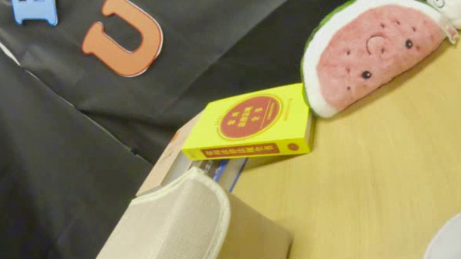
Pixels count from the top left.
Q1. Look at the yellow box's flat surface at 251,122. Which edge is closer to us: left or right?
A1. right

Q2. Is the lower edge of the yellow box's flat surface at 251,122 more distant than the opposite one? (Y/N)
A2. N

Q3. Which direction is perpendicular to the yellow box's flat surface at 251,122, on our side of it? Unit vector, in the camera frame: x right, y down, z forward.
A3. x=-0.45, y=-0.70, z=-0.56

